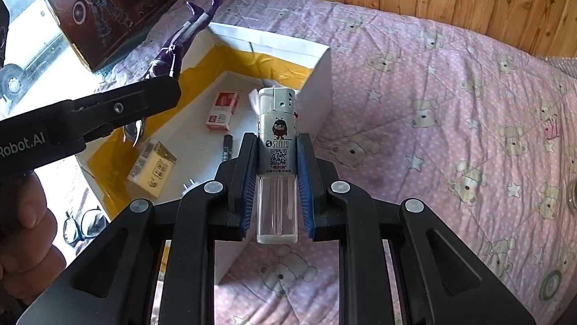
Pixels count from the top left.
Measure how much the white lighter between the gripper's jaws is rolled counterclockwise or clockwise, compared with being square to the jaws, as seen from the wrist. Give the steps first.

Ends: upper <277, 87>; lower <277, 243>
Axis, lower to upper (right, down, forward): x=-0.01, y=-1.00, z=0.00
Fingers: x=-0.05, y=-0.57, z=0.82
Result: 0 degrees

